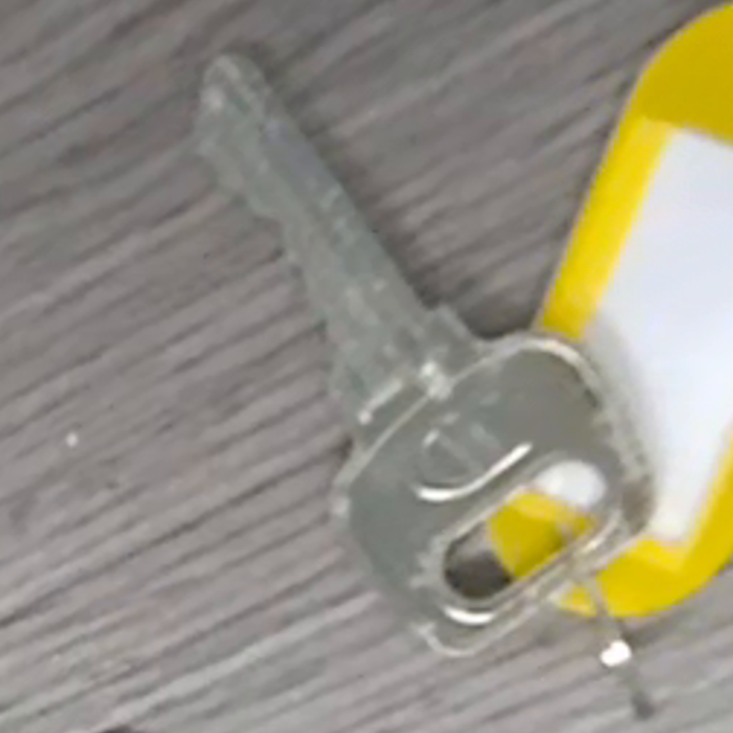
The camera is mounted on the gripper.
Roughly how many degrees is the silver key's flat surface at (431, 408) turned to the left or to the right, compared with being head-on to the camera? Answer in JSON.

{"direction": "left", "degrees": 4}

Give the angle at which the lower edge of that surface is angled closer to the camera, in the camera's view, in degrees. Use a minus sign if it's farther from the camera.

-4

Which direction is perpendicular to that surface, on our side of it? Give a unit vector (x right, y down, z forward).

(-0.10, 0.06, -0.99)

